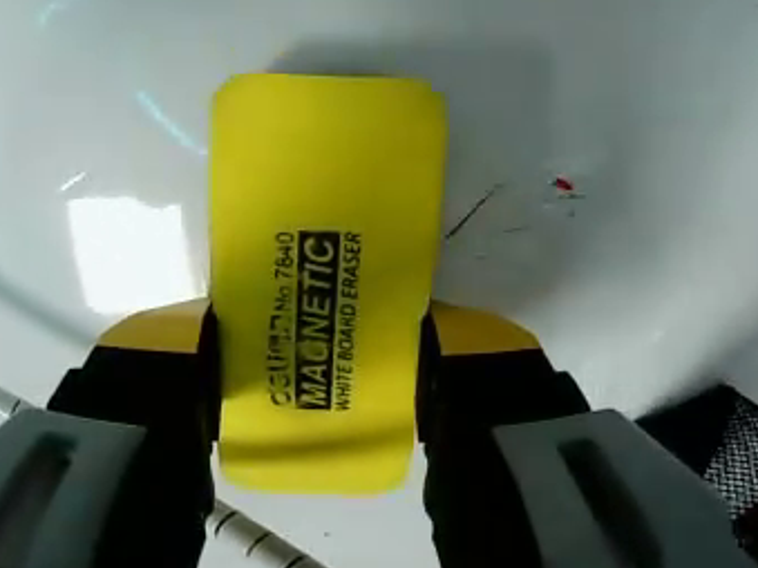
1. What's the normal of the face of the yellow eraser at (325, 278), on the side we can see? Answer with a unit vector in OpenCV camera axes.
[0.14, 0.30, -0.94]
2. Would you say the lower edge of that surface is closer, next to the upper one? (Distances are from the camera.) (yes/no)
no
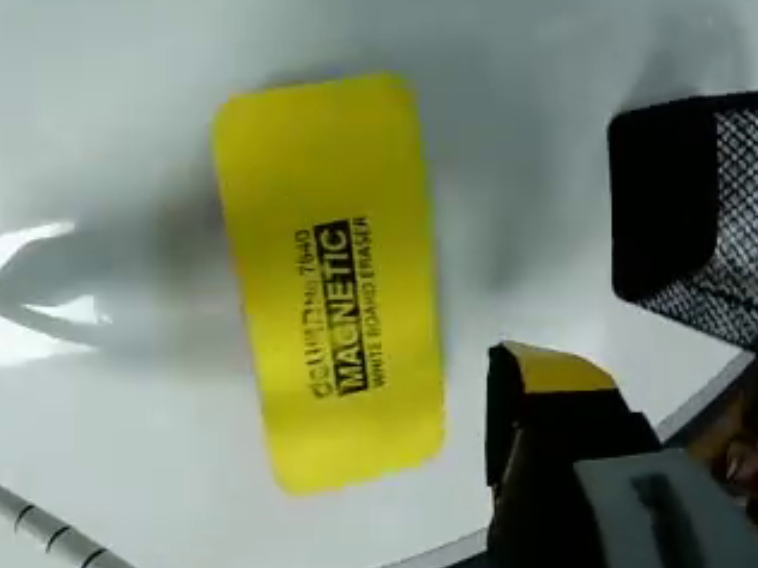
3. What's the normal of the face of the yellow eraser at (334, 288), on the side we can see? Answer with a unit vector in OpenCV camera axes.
[0.27, 0.28, -0.92]
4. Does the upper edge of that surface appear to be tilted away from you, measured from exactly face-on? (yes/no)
no
